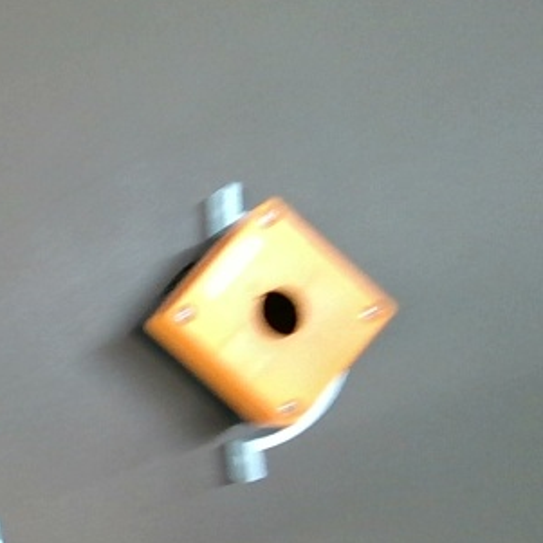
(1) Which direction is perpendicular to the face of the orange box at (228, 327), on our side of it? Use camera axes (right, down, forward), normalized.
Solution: [0.42, -0.19, -0.89]
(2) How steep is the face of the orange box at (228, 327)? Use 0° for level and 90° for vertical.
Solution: 0°
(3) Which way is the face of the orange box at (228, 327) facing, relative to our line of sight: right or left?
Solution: right
